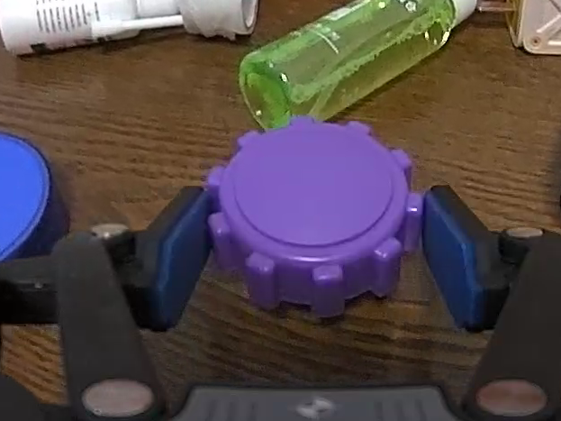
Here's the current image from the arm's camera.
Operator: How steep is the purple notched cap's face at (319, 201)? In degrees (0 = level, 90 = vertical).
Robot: 7°
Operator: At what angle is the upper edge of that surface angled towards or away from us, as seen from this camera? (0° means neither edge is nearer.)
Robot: 37° away
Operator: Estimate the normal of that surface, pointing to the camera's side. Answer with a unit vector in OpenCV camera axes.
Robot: [-0.03, -0.58, -0.81]
